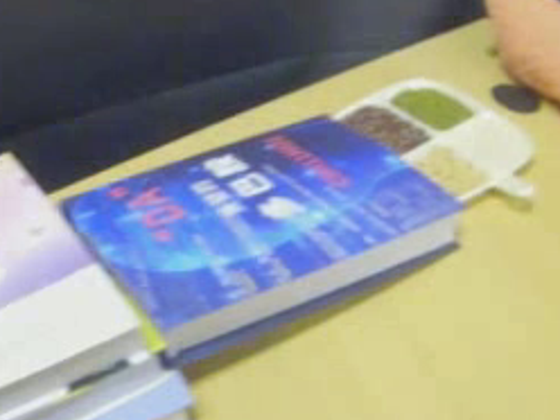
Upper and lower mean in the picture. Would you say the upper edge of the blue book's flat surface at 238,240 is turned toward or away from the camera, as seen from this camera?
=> Away.
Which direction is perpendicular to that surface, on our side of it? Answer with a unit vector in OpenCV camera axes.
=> [0.00, -0.82, -0.57]
